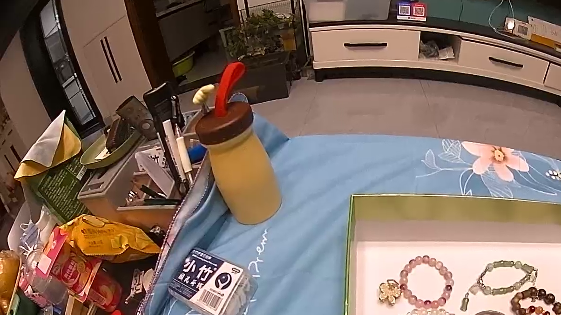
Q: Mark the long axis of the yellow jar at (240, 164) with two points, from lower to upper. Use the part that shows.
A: (262, 221) and (221, 106)
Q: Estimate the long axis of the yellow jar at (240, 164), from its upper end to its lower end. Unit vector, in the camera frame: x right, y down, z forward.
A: (0.22, 0.82, 0.53)
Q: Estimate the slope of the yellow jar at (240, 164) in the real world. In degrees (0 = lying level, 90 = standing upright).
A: 86°
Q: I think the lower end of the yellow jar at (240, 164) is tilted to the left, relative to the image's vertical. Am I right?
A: no
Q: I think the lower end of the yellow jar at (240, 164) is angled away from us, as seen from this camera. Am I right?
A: yes
